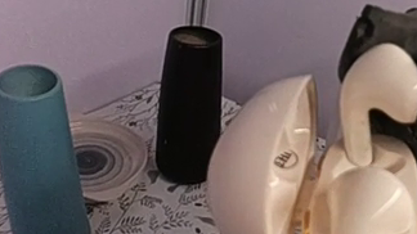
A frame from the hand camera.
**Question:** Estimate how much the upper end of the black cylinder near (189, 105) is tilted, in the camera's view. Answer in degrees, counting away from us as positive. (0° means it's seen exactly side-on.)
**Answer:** -29

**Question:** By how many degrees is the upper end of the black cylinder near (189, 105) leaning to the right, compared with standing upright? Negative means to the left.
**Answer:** 2

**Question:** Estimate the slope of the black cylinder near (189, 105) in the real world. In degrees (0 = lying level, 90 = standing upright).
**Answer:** 87 deg.

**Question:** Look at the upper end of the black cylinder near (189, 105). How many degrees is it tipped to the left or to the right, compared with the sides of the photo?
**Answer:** 6 deg to the right.

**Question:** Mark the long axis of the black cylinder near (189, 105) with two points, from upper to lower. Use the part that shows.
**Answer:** (199, 26) and (183, 183)

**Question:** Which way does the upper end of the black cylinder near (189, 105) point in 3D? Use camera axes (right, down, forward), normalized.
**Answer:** x=0.11, y=-0.87, z=-0.49

